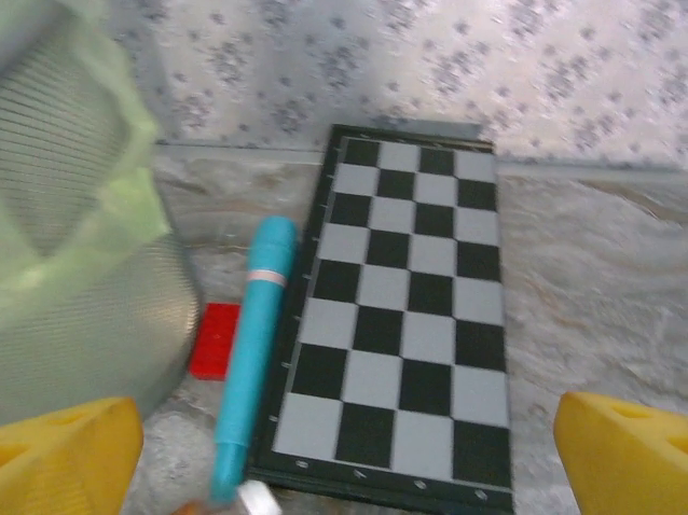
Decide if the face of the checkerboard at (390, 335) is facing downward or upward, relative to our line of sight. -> Up.
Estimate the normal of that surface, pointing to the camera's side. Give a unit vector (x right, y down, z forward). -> [0.01, -0.55, -0.84]
